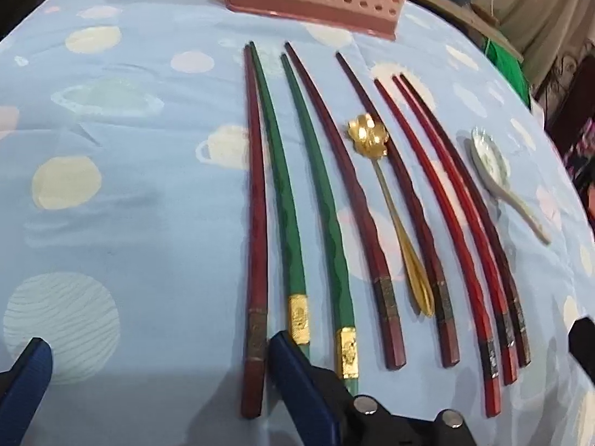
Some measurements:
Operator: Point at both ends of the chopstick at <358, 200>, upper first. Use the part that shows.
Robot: <286, 42> and <396, 369>
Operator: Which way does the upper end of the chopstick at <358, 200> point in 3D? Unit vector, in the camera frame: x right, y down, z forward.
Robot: (-0.18, -0.84, 0.51)
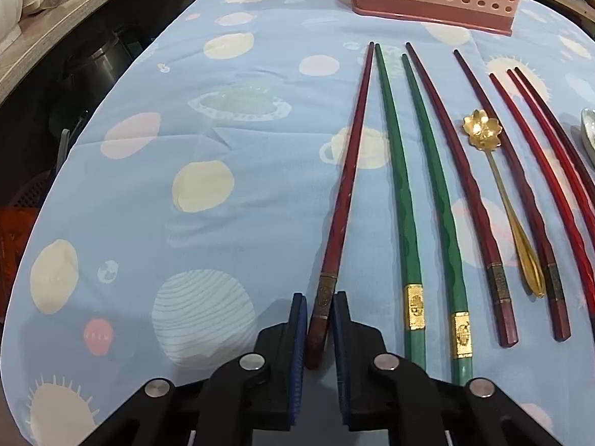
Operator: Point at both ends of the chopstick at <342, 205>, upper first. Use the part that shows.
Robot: <371, 42> and <309, 368>
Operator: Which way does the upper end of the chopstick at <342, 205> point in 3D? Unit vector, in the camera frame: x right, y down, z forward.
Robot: (0.23, -0.86, 0.46)
